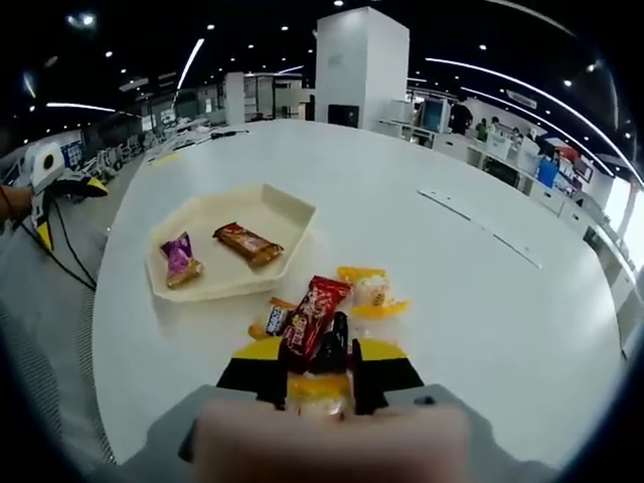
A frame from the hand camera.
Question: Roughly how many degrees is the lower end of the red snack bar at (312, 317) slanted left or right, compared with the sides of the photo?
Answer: Left by 28 degrees.

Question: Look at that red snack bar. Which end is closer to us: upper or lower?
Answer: The lower end.

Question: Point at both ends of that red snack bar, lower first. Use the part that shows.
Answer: (290, 357) and (333, 276)

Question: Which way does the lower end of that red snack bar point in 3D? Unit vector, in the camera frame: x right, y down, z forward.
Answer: x=-0.37, y=0.53, z=-0.77

